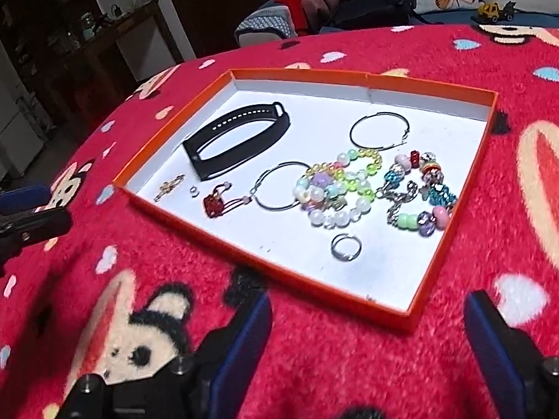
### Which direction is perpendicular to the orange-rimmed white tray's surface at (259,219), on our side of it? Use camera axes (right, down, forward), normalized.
(-0.36, -0.63, -0.69)

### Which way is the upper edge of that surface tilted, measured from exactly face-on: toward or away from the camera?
away from the camera

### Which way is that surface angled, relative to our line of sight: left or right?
left

